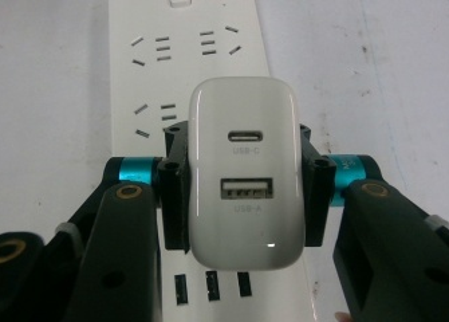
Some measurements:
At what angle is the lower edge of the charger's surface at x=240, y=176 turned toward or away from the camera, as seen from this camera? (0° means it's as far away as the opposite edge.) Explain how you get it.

Normal (right, down, forward): [-0.04, -0.18, -0.98]
Result: toward by 8 deg

